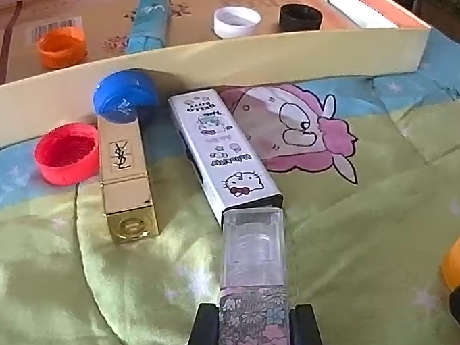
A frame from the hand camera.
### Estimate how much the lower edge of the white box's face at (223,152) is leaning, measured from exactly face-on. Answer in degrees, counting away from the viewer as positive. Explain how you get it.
Normal (right, down, forward): [0.03, -0.71, -0.70]
Result: -48

